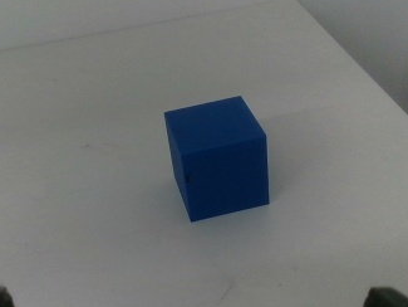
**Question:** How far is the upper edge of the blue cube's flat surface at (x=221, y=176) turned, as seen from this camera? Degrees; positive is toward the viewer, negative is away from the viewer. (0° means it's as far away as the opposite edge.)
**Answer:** 37

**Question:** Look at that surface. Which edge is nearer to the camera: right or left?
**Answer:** the left edge

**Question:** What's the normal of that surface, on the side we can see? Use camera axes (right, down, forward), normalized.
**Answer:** x=0.22, y=0.56, z=-0.80

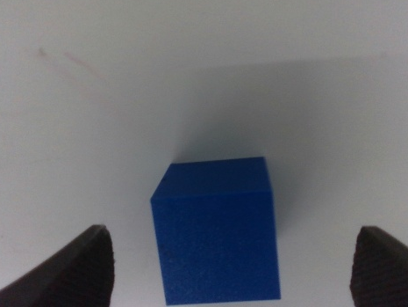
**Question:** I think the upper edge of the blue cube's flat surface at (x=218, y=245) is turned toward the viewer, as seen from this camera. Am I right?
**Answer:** yes

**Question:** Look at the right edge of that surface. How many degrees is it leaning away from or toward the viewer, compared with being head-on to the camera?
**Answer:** 4° toward the viewer

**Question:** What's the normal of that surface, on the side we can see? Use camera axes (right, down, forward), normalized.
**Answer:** x=-0.09, y=0.23, z=-0.97

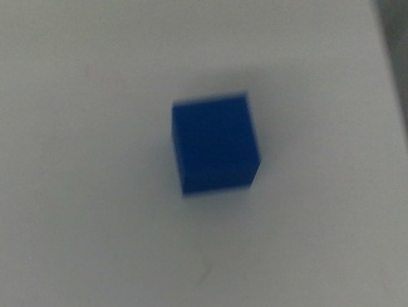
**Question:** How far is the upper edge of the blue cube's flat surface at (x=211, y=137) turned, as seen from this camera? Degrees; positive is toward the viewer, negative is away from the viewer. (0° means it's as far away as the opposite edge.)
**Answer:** -26

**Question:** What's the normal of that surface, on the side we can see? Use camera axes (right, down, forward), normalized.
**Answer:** x=0.05, y=-0.42, z=-0.91

